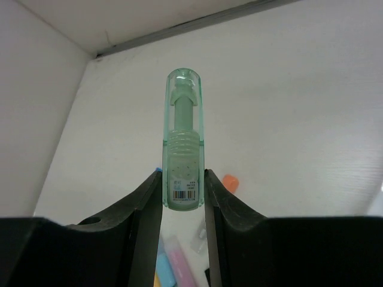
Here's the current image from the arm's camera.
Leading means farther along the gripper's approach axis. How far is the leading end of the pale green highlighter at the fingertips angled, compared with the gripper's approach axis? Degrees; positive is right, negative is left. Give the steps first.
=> Ends: upper (183, 68); lower (184, 210)
Axis, lower to upper (right, down, forward): [-0.01, -0.99, 0.11]
Fingers: [0.00, -0.76, 0.65]
Result: 0
